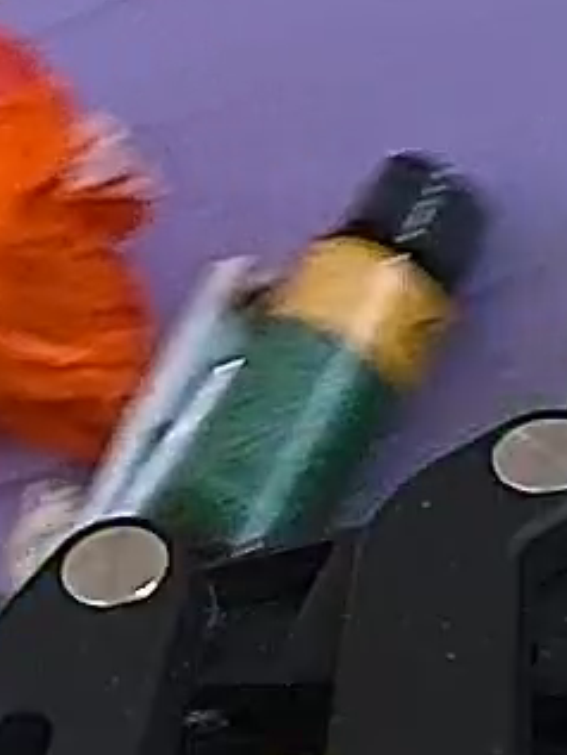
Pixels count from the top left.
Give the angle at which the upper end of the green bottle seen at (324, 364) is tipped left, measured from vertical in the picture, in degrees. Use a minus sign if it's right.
-33
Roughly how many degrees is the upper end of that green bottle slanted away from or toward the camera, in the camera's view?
20° away
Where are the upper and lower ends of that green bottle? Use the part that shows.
(454, 172) and (201, 556)
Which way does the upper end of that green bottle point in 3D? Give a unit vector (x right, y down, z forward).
(0.55, -0.78, 0.31)
